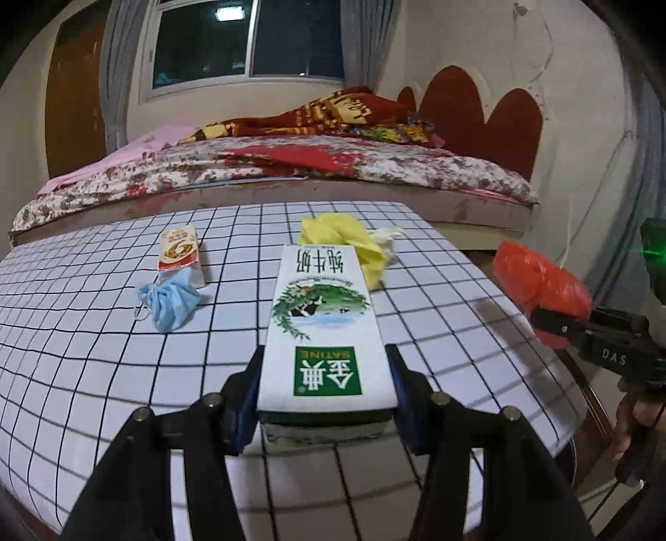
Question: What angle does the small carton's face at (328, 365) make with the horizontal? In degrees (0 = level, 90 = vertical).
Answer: 3°.

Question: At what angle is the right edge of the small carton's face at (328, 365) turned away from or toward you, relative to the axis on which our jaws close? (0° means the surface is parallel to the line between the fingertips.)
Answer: 3° away.

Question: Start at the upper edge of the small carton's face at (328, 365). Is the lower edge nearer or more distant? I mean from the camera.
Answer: Nearer.

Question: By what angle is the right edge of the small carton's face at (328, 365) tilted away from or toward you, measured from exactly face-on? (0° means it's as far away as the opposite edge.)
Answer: 5° away.

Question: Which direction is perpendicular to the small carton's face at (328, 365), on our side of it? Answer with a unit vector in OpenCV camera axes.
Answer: x=0.08, y=-0.85, z=-0.52

